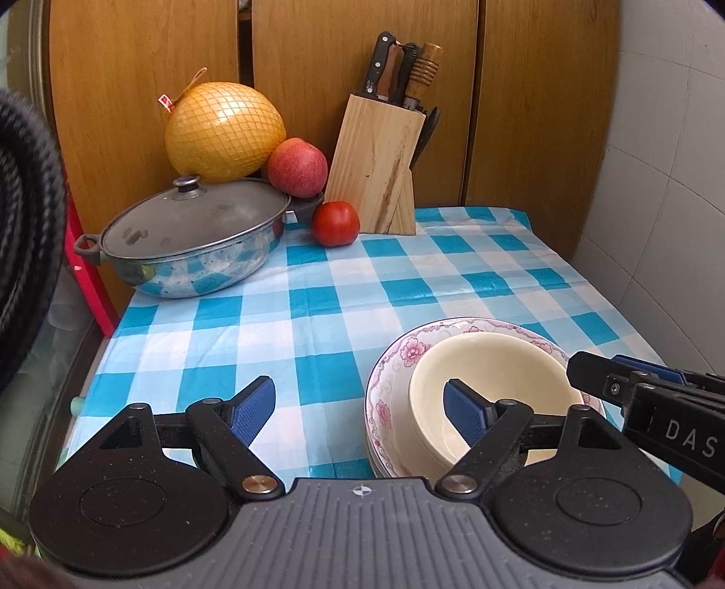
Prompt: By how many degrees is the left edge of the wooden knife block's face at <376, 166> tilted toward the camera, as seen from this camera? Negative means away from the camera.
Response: 2

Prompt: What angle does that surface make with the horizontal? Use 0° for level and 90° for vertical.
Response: 89°

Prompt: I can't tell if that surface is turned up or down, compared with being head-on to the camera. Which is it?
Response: down

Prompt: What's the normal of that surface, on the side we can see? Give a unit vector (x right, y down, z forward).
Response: x=0.00, y=0.58, z=-0.82

